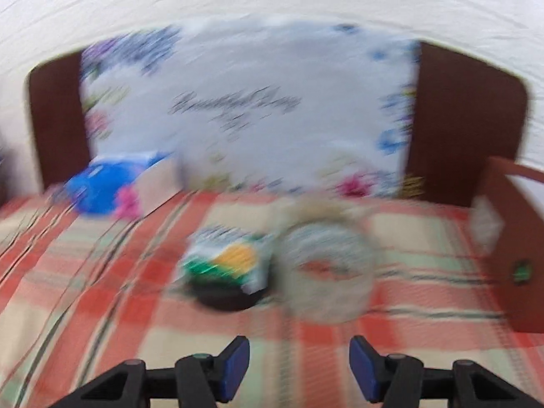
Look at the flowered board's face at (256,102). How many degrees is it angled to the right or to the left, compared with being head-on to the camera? Left by 8 deg.
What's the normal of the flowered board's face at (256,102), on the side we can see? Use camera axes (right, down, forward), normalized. x=-0.09, y=0.40, z=-0.91
